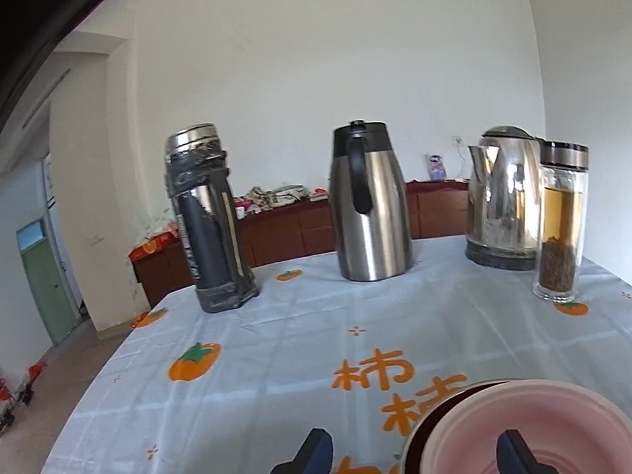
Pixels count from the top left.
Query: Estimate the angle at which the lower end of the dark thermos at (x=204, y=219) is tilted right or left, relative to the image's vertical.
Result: 14 deg right
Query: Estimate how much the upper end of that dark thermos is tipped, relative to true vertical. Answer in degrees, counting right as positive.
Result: 0
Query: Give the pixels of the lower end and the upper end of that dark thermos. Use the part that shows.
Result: (x=232, y=310) and (x=187, y=127)
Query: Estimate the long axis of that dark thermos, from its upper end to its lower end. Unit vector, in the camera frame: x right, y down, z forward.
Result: x=0.21, y=0.96, z=0.18
